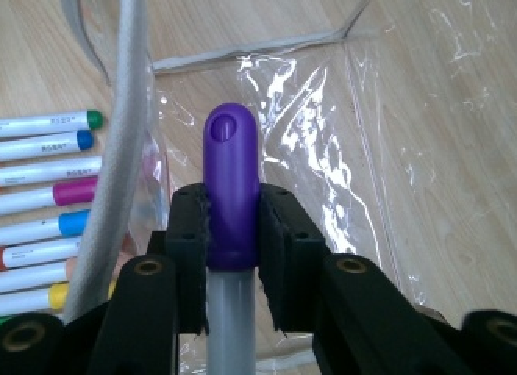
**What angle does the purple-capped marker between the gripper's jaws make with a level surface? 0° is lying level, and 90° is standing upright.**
4 degrees

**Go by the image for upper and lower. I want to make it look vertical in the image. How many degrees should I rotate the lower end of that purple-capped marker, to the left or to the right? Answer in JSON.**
{"turn": "none", "degrees": 0}

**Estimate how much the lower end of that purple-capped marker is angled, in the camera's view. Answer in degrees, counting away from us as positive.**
-11

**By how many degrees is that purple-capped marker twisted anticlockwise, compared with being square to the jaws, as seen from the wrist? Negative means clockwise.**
-1

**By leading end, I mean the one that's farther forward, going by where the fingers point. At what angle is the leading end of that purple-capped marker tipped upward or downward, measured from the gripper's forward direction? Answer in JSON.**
{"direction": "up", "degrees": 62}

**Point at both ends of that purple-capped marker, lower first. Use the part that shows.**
(233, 270) and (233, 103)

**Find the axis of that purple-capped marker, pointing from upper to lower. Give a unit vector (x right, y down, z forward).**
x=0.01, y=0.98, z=-0.17

